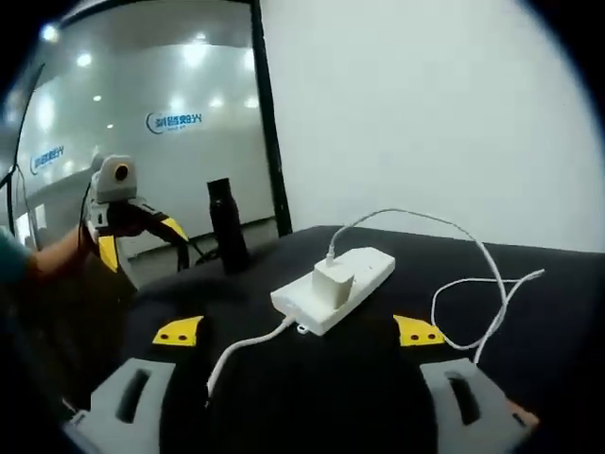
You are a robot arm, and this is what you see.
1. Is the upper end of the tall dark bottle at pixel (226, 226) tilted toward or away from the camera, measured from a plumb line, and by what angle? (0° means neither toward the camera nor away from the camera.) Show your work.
Ends: upper (217, 180); lower (238, 271)
Axis, lower to upper (right, down, forward): [-0.16, -0.96, -0.24]
Up: [-0.14, -0.97, -0.22]
Result: 1 degree toward
